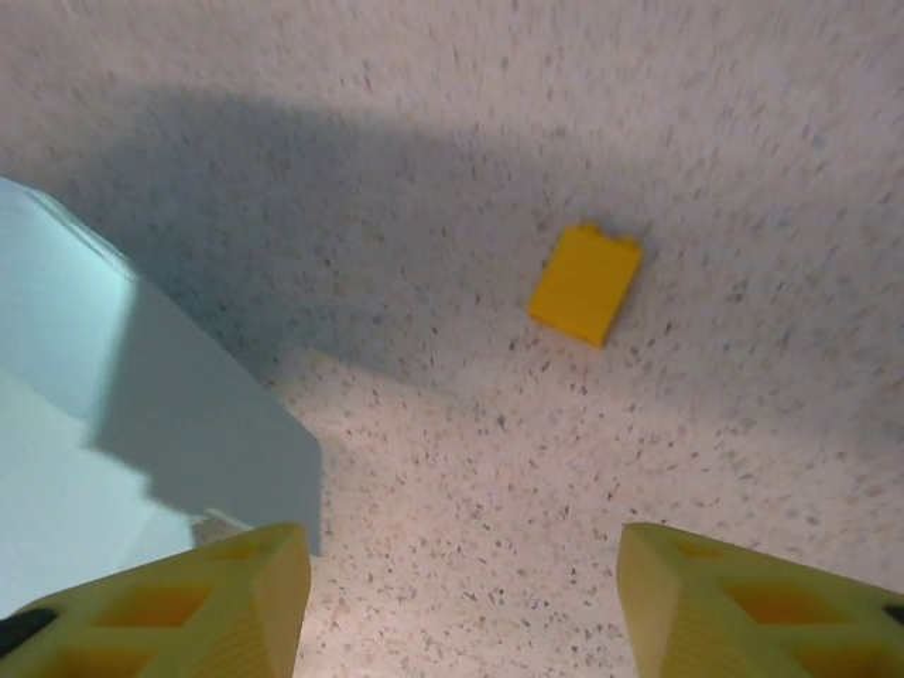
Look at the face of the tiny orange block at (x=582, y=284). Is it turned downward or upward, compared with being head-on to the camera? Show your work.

Normal (right, down, forward): [-0.29, -0.21, -0.93]
Result: Upward.

